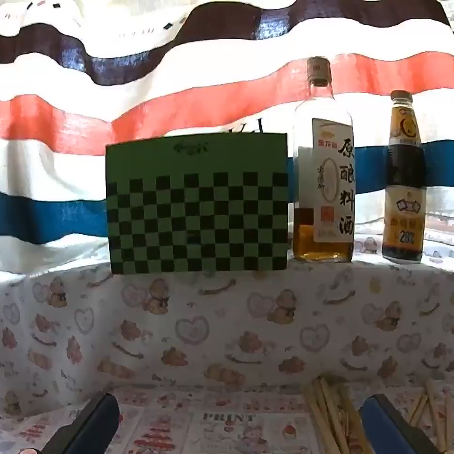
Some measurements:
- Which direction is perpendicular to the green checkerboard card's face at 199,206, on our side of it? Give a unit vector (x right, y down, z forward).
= [-0.03, 0.08, -1.00]
